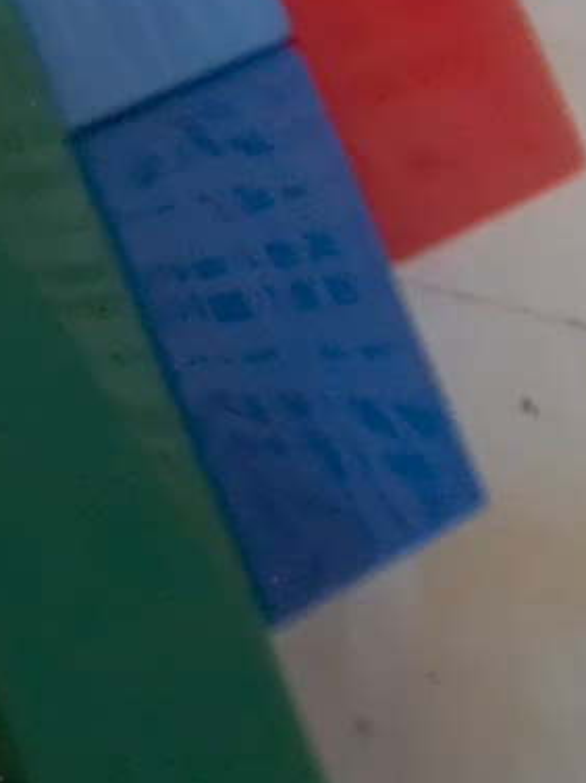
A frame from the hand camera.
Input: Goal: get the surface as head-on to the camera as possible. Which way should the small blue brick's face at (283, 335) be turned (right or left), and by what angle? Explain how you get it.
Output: Normal (right, down, forward): x=0.67, y=0.01, z=-0.74
Result: Turn it 42° left
